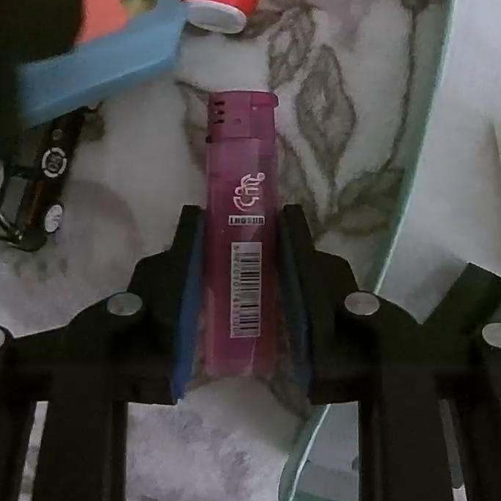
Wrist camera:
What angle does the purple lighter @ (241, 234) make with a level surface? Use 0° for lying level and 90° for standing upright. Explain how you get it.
Ends: upper (242, 91); lower (239, 377)
Axis, lower to upper (right, down, forward): (0.01, -1.00, -0.03)
Up: (-0.14, 0.08, -0.99)
Result: 3°
